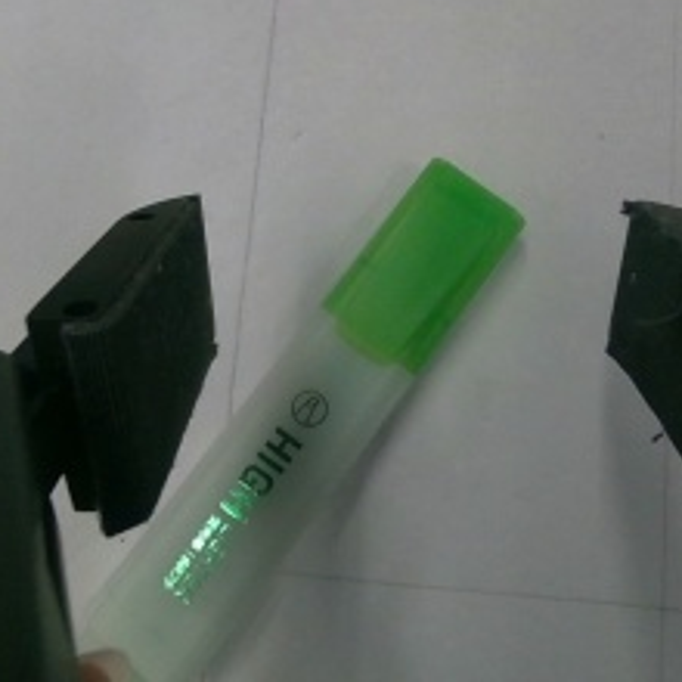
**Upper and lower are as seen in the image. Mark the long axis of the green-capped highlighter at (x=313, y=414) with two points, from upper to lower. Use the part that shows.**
(x=483, y=189) and (x=118, y=672)

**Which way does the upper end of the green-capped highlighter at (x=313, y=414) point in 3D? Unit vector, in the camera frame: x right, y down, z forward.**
(0.61, -0.80, 0.02)

